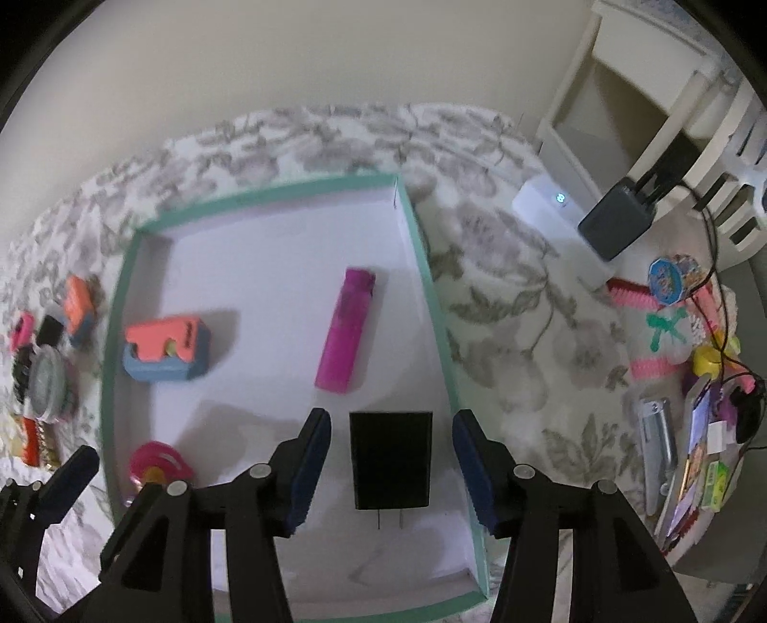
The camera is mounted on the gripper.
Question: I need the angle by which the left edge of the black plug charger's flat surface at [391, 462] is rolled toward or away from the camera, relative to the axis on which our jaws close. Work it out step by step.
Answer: Normal (right, down, forward): (0.10, -0.34, -0.93)
Line between the fingertips: (1.00, 0.00, -0.02)
Result: Toward the camera by 7 degrees.

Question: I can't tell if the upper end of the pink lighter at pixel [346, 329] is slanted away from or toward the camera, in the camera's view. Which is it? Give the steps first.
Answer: Ends: upper [362, 267]; lower [331, 392]
Axis, lower to upper (right, down, forward): (0.19, -0.89, 0.41)
Result: Away from the camera.

